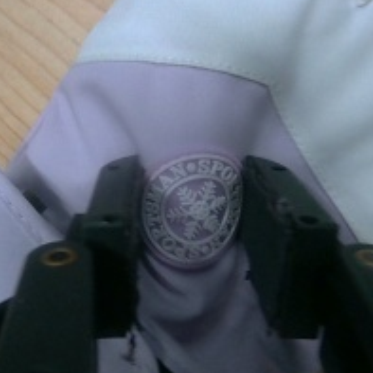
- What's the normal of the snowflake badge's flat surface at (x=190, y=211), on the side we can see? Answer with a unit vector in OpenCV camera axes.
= (0.18, 0.00, -0.98)
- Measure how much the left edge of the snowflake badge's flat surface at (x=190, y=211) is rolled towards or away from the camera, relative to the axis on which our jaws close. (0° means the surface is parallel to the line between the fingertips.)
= Towards by 5 degrees
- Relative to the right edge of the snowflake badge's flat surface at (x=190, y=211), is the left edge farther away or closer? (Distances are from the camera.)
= Closer
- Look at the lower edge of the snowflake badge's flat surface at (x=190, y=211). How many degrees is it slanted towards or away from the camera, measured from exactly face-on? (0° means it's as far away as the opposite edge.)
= Away by 3 degrees
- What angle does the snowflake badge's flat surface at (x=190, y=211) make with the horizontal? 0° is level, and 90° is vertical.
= 19 degrees
